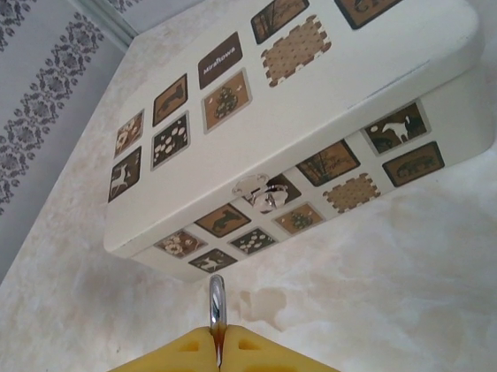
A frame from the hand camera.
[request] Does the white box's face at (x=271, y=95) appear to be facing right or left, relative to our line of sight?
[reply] left
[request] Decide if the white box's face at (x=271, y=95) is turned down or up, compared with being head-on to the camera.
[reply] up
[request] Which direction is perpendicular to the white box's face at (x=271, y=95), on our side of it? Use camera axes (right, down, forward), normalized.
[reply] x=-0.57, y=-0.47, z=-0.68
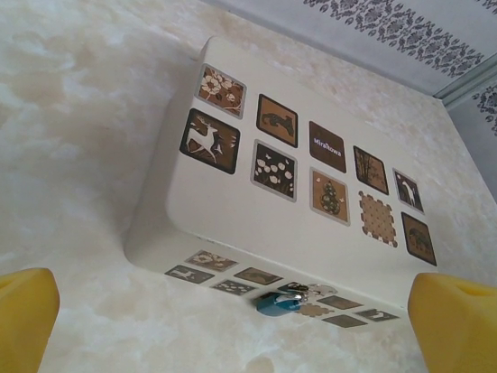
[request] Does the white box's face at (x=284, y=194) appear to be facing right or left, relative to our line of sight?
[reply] right
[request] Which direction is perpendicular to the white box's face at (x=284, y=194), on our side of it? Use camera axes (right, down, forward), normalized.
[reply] x=0.54, y=-0.42, z=-0.73
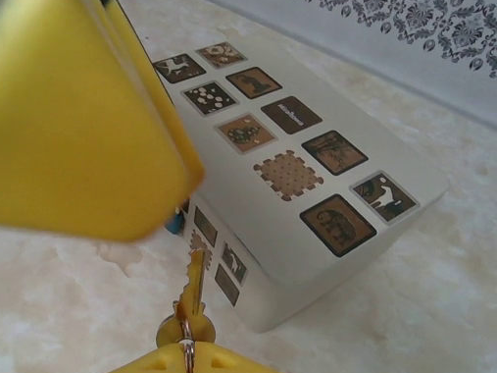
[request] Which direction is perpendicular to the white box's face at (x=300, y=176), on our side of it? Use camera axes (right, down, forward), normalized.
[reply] x=0.18, y=-0.65, z=-0.74
